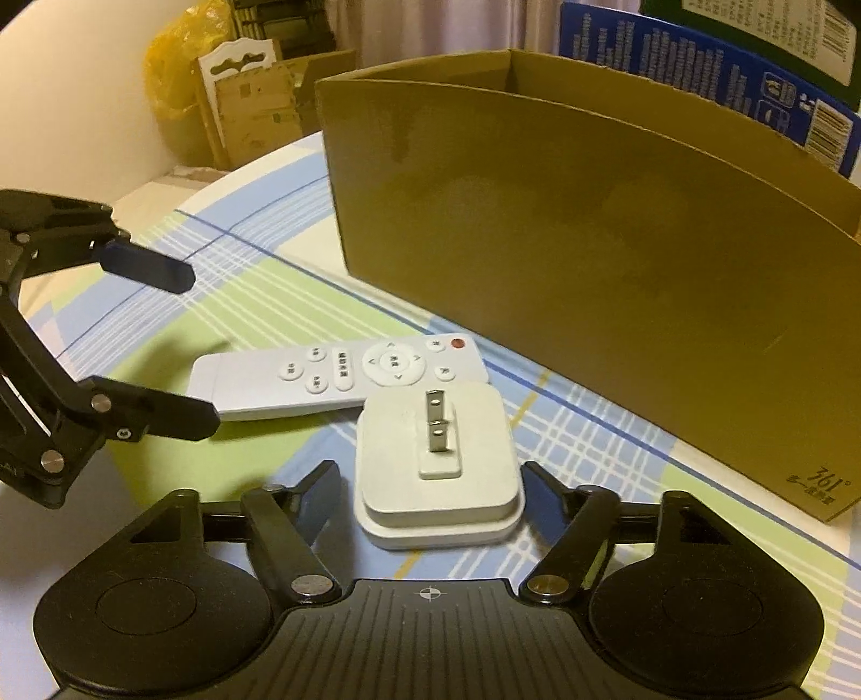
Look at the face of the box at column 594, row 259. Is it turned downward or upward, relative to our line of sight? Downward
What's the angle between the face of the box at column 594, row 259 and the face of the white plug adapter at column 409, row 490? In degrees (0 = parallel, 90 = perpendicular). 87°
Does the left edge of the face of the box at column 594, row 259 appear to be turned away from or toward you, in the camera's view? Away from me
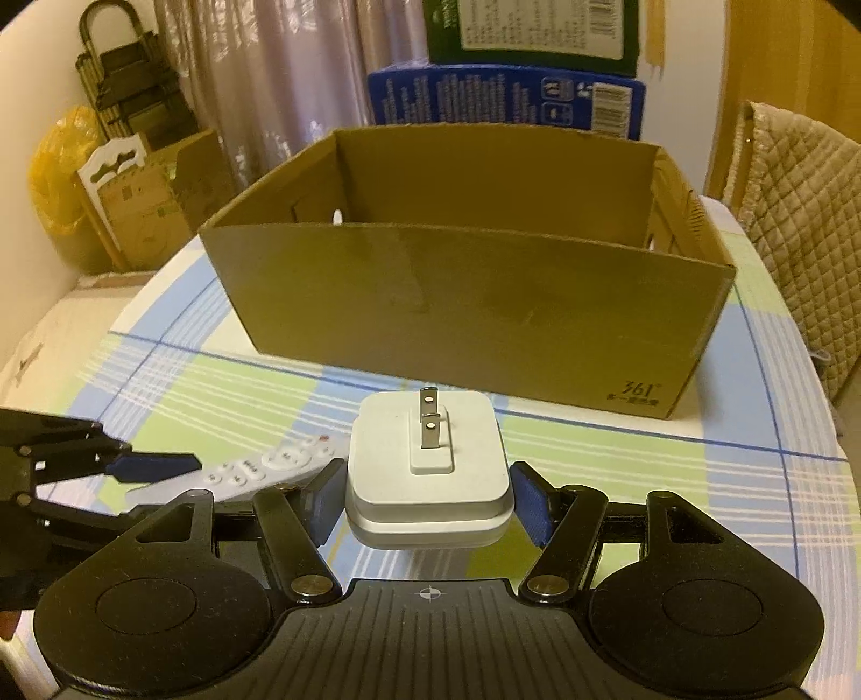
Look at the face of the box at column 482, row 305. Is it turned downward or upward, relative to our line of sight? Downward
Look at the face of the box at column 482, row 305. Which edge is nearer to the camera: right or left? The right edge
